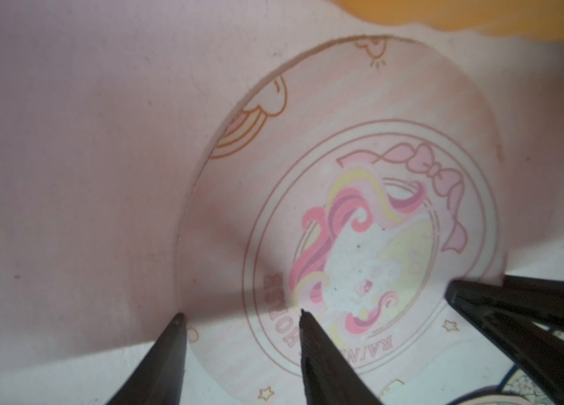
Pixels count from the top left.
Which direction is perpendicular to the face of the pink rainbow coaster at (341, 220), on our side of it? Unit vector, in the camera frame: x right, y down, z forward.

x=0.38, y=0.28, z=-0.88

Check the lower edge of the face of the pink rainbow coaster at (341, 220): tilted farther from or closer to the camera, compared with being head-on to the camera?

farther from the camera

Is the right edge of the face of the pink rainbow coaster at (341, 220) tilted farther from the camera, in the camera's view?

yes

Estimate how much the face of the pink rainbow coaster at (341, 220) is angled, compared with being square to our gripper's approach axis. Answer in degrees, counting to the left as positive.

-12

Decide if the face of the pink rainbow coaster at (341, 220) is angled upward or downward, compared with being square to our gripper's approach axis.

upward

